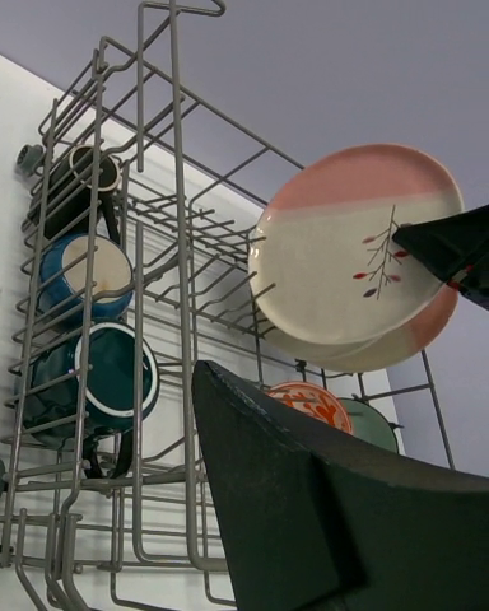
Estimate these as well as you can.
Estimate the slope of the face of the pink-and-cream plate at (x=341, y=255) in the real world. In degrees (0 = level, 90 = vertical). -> 81°
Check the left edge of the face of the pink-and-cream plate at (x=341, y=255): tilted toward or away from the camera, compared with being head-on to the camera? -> away from the camera
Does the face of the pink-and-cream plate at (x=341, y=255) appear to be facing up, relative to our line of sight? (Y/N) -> Y
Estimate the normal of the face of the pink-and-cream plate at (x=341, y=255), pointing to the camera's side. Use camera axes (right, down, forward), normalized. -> (-0.54, -0.30, -0.79)
